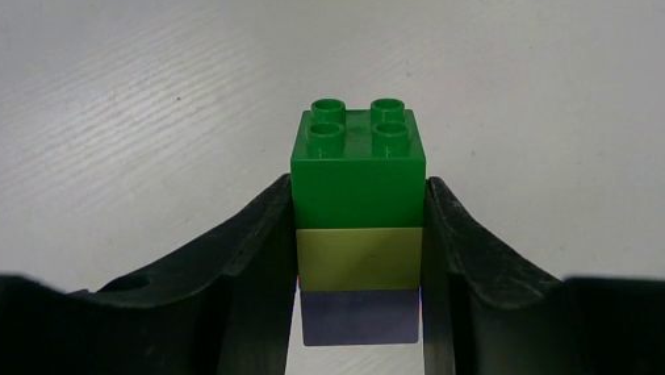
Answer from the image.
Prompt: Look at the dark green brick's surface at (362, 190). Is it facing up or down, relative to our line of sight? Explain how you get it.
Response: Normal (right, down, forward): [-0.03, 0.51, -0.86]
Result: down

